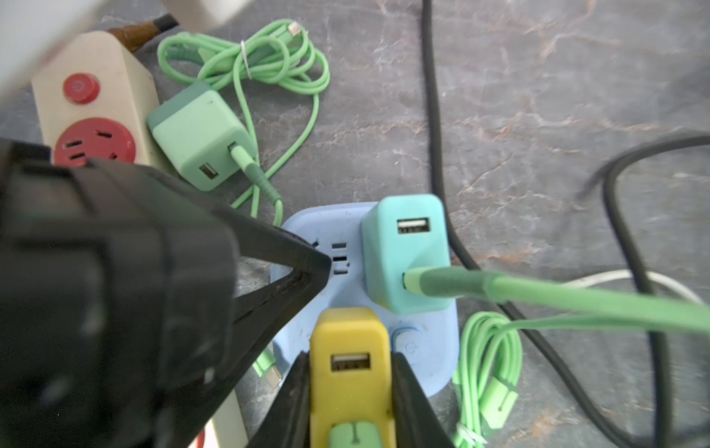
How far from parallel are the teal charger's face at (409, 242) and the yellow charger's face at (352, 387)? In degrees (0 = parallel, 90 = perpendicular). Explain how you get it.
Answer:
Normal (right, down, forward): x=0.09, y=-0.17, z=-0.98
Other normal: x=0.00, y=-0.15, z=-0.99
Result: 5°
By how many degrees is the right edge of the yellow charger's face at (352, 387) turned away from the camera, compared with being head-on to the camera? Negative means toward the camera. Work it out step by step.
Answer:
Normal (right, down, forward): x=0.00, y=-0.15, z=-0.99
Result: -1
